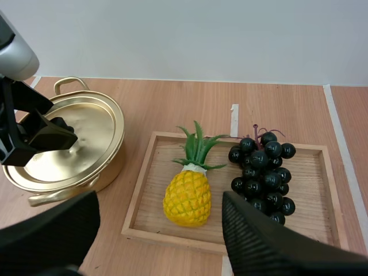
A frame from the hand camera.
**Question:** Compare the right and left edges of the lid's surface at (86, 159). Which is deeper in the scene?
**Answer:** Left

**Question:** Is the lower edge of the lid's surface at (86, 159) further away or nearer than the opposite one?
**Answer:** Nearer

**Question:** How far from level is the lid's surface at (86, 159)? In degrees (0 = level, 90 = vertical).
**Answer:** 0 degrees

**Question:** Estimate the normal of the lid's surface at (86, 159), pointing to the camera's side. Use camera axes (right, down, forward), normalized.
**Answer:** (-0.11, -0.56, -0.82)

